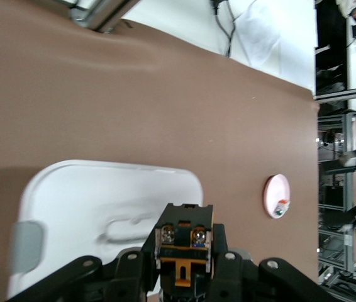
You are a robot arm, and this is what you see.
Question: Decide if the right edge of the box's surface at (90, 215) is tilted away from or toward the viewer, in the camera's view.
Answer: away from the viewer

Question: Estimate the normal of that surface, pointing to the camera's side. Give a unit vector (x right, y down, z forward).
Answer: [0.62, -0.02, -0.79]

